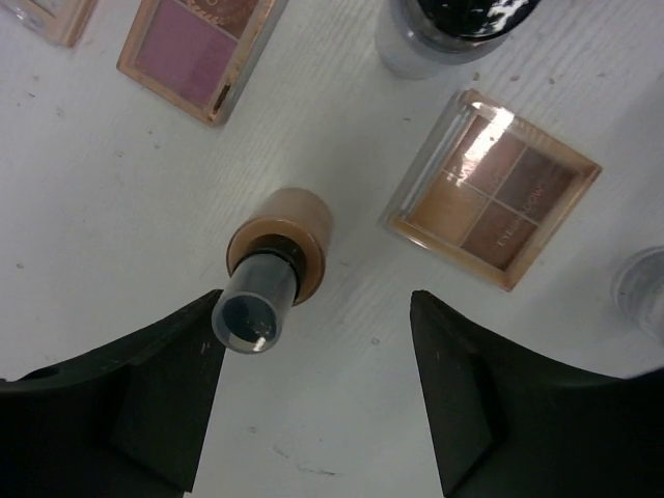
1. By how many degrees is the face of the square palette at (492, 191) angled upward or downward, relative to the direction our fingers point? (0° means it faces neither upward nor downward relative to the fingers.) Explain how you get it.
Normal (right, down, forward): (-0.10, 0.31, -0.95)
Fingers: (0.00, -0.77, 0.64)
Result: 32 degrees upward.
